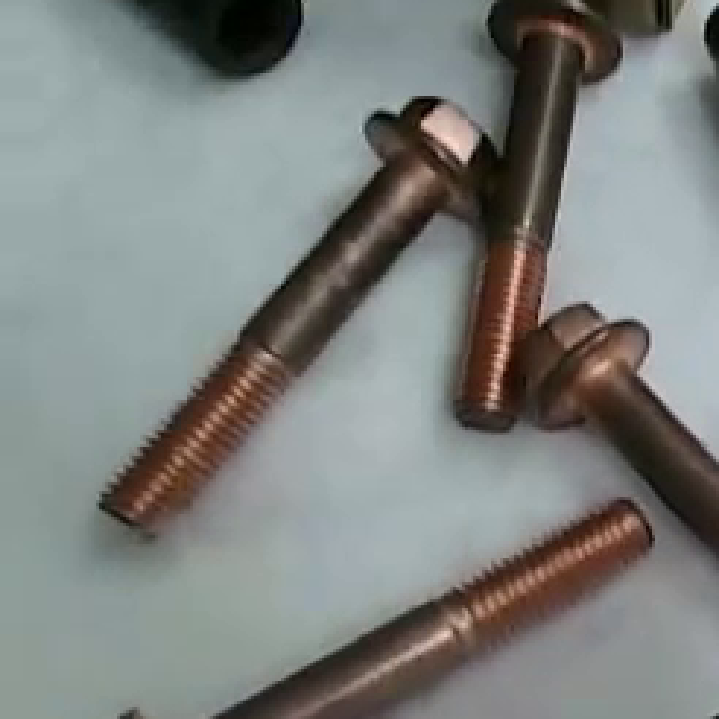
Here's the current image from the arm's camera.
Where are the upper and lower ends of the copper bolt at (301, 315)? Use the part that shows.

(468, 118) and (125, 524)

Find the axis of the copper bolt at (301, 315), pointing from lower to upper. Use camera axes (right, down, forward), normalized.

x=0.59, y=-0.78, z=0.20

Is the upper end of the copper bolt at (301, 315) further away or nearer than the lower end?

Further away

